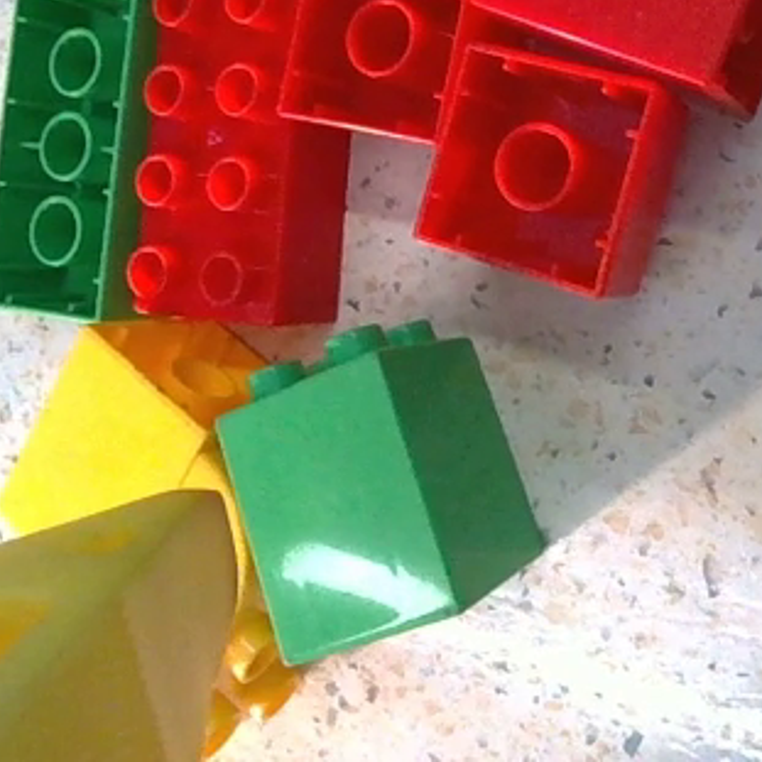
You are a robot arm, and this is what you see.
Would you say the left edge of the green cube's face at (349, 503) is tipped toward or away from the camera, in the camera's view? away
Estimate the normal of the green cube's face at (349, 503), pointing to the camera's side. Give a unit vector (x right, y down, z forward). x=-0.50, y=0.09, z=-0.86
